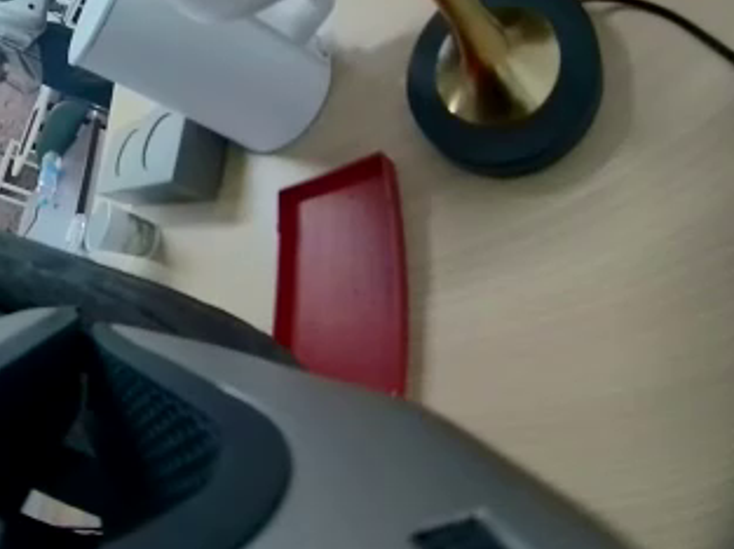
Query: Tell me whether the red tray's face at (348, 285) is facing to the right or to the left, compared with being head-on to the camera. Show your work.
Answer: Normal (right, down, forward): x=-0.44, y=-0.14, z=-0.89
Result: to the left
